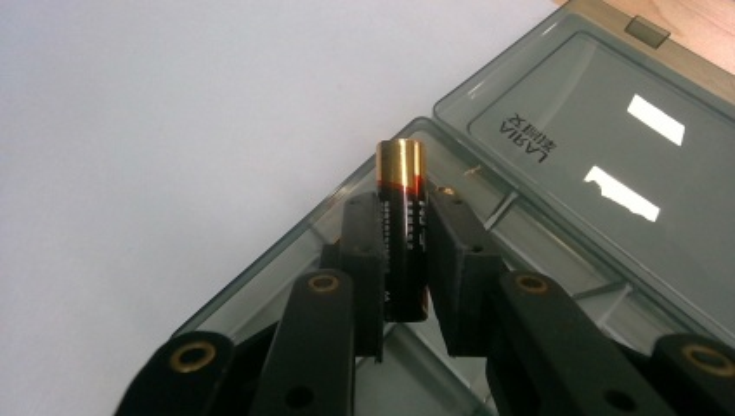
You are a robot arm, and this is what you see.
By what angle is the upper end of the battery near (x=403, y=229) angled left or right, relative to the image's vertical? left by 3°
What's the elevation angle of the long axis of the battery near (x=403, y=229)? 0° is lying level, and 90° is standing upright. 13°
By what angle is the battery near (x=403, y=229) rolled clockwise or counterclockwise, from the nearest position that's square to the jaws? counterclockwise by 3°
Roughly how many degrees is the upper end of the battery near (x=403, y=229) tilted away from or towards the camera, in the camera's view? away by 5°
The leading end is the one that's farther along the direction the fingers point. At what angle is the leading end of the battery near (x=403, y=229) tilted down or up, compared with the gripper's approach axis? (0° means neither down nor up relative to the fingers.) up by 64°
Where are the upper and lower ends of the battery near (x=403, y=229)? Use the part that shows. (x=398, y=139) and (x=408, y=321)
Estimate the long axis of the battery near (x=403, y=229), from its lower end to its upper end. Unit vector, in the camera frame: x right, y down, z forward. [-0.04, -0.99, 0.14]
